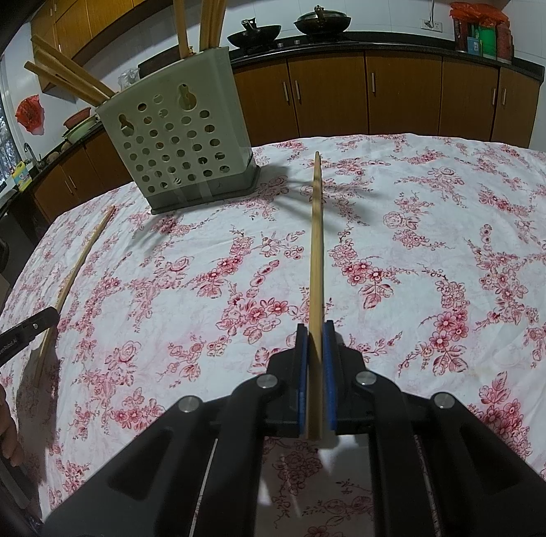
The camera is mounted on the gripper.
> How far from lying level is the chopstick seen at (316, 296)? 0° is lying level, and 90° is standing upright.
1 deg
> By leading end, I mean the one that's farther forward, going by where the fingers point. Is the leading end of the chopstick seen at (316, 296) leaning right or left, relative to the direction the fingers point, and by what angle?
1 deg right
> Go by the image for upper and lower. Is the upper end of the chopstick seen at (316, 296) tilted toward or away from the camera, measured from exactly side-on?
away
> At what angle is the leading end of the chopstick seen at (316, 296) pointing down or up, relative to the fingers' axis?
34 deg up
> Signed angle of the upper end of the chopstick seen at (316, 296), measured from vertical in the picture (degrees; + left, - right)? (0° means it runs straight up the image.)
-1
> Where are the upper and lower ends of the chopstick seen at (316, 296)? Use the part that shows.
(317, 151) and (314, 439)
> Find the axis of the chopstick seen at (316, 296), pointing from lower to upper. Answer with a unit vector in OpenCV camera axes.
x=0.12, y=-0.75, z=0.65
